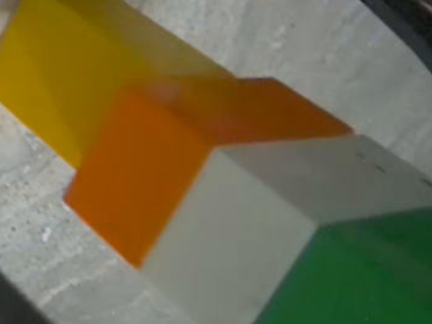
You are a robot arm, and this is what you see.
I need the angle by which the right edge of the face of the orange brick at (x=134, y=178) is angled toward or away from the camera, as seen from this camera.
32 degrees toward the camera.

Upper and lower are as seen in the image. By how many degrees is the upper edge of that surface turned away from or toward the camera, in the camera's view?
6 degrees toward the camera.

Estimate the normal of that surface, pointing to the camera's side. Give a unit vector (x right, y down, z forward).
(-0.46, 0.08, -0.88)

